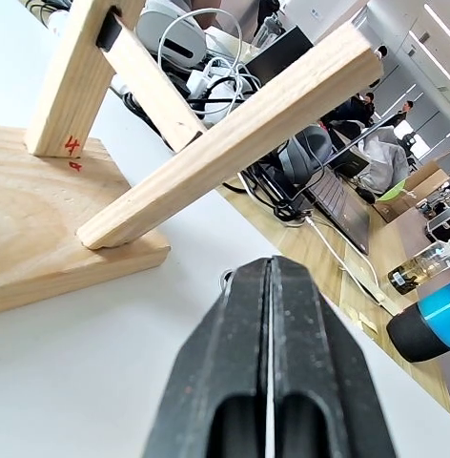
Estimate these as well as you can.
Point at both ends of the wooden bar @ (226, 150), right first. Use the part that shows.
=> (373, 45) and (88, 248)
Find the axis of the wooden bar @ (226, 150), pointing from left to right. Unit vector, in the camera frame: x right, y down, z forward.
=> [0.74, -0.42, -0.52]
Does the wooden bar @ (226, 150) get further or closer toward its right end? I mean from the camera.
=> Closer
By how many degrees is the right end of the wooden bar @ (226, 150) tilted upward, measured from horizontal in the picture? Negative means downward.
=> 35
